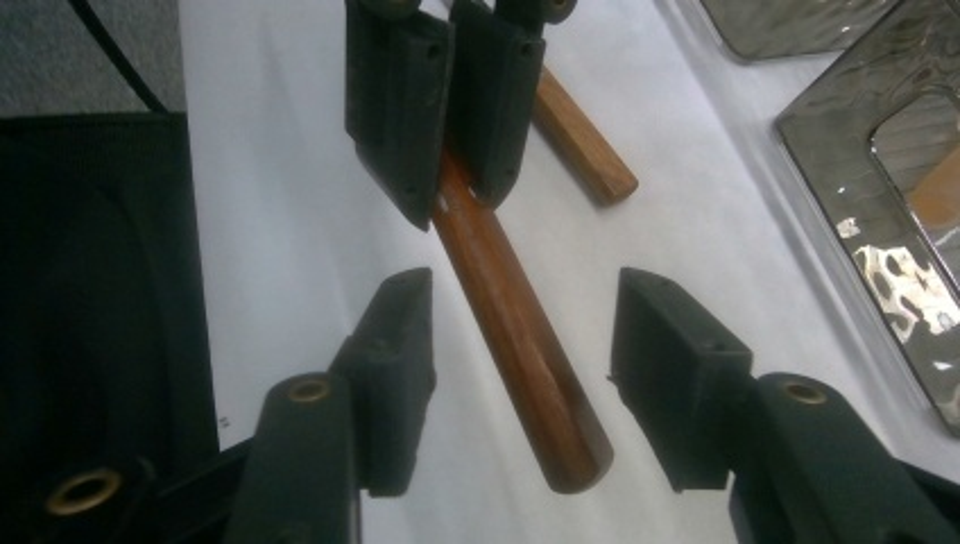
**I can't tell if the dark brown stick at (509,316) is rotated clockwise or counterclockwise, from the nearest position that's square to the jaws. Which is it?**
Counterclockwise.

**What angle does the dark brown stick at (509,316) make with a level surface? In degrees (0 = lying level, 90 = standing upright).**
7 deg.

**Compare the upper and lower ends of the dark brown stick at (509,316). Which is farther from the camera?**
The upper end.

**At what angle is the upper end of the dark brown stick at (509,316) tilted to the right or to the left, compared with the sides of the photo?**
26 deg to the left.

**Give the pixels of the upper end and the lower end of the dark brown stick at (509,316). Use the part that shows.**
(432,158) and (593,485)

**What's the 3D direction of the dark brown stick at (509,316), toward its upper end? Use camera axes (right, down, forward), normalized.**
[-0.40, -0.83, 0.39]

